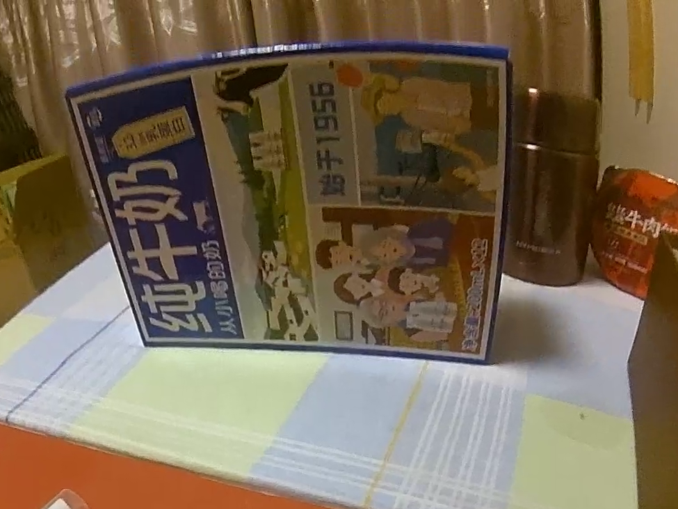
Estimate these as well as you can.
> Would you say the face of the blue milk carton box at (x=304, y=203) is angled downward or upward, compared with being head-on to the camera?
Down
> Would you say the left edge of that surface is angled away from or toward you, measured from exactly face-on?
Away
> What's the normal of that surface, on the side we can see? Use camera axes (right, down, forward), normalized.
x=-0.13, y=0.42, z=-0.90
